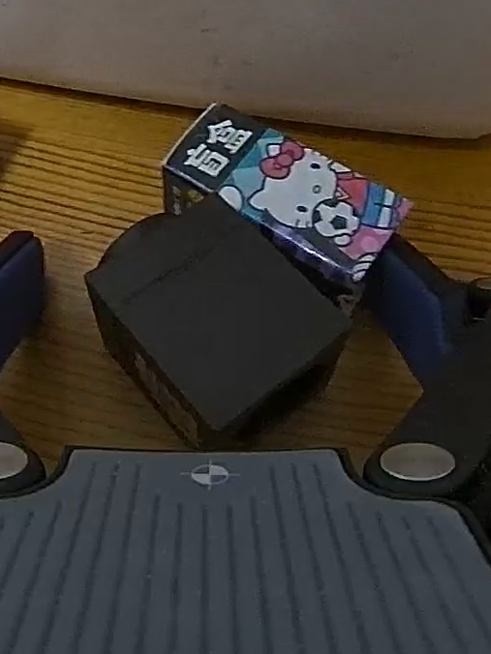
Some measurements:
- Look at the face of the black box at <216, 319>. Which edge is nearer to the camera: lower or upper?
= The lower edge
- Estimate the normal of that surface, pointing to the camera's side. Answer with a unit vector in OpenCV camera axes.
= (0.05, -0.44, -0.90)
